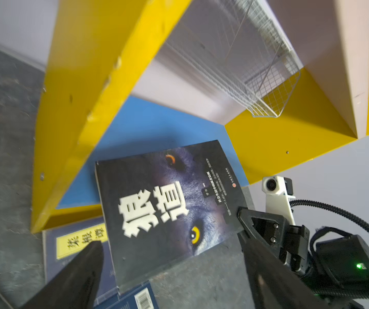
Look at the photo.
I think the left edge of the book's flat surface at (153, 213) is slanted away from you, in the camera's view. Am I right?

Nope

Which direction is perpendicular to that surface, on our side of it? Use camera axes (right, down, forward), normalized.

x=0.50, y=-0.43, z=-0.75

